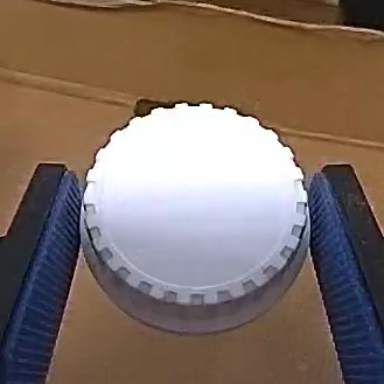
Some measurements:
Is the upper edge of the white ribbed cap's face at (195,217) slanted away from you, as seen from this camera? Yes.
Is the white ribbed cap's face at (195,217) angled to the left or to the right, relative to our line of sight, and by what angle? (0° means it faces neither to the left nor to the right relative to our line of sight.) 0 deg.
